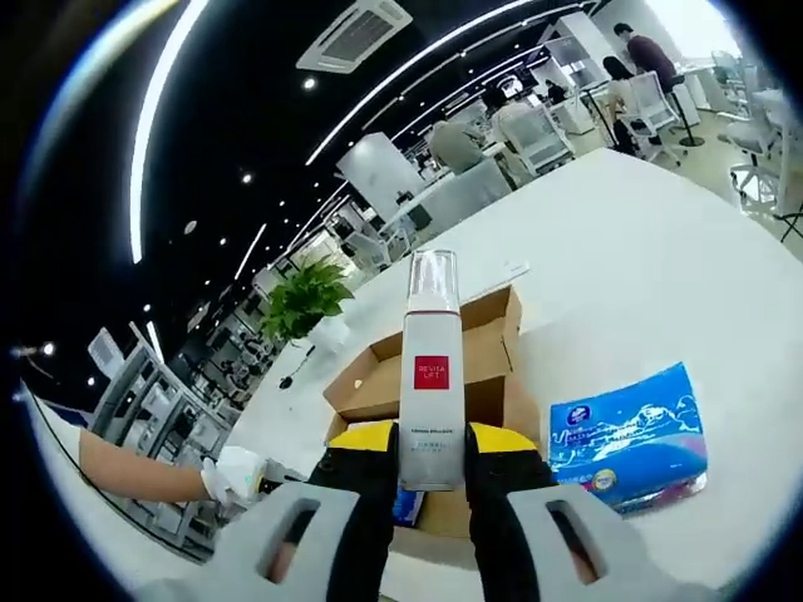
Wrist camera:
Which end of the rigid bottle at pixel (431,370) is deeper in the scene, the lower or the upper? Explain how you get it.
Ends: upper (431,250); lower (431,490)
Axis, lower to upper (right, down, forward): [0.05, -0.86, 0.51]
Result: upper
